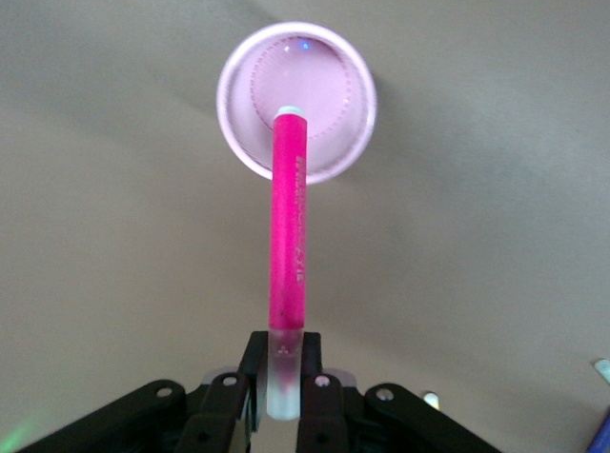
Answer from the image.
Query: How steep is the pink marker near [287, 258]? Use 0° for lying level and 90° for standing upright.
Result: 30°.
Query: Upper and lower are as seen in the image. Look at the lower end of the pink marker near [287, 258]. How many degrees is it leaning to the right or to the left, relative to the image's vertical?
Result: To the left by 2°.
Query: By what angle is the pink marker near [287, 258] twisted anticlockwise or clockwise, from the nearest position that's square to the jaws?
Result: Clockwise by 3°.
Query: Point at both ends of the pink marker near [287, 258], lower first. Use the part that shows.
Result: [281, 419] and [293, 107]
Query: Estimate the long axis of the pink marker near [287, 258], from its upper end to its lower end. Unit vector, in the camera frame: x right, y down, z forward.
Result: [-0.04, 1.00, -0.05]
